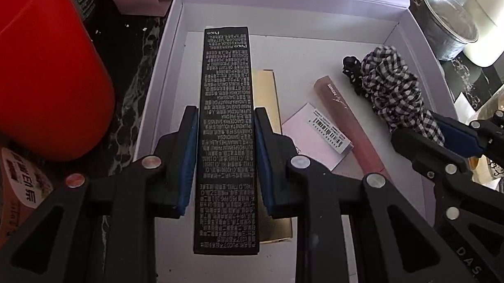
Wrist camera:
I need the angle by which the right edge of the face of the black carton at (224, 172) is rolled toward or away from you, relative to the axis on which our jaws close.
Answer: toward me by 2°
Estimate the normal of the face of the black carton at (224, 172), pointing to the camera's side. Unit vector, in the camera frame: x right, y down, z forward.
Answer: (0.09, -0.22, -0.97)
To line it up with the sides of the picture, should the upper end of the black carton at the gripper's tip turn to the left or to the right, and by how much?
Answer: 0°
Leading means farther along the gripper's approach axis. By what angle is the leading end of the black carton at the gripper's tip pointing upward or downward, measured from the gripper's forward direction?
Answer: upward by 40°
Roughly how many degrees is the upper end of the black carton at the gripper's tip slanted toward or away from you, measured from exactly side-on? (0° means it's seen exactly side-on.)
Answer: away from me by 16°
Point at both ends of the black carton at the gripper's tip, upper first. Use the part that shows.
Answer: (225, 27) and (225, 256)
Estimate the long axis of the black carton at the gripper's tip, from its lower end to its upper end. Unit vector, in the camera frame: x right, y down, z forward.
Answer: (-0.04, -0.97, 0.23)
